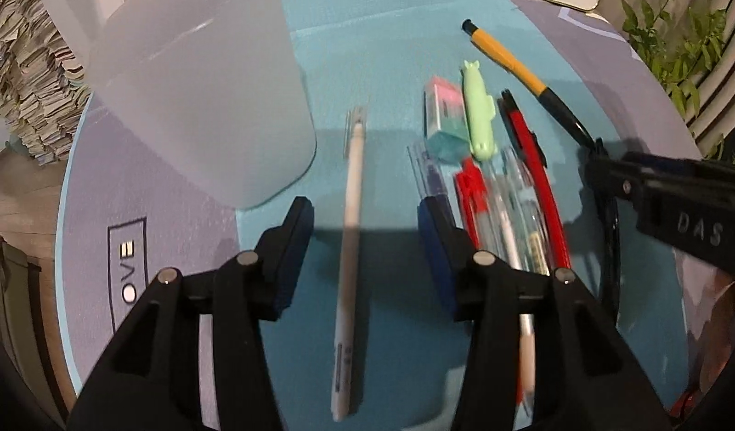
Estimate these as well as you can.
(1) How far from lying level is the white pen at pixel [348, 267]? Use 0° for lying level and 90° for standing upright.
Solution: 0°.
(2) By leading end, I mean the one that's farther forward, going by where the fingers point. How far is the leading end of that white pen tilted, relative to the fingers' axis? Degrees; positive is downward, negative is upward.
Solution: -42
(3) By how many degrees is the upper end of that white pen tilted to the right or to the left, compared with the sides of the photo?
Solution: To the right by 4°.
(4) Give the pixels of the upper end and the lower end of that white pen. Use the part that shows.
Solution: [360, 107] and [340, 421]
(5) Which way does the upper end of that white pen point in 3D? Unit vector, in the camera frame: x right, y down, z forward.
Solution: [0.05, -0.96, 0.27]
